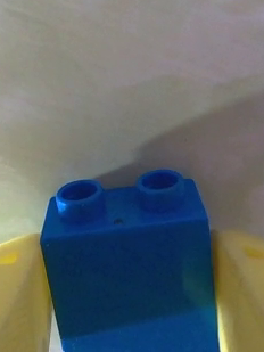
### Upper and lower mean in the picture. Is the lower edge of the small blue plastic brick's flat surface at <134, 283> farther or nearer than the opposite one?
Farther.

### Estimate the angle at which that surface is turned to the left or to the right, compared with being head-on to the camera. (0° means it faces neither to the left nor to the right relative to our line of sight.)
To the right by 5 degrees.

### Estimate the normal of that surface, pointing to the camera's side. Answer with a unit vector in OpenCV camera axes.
x=0.06, y=0.42, z=-0.91

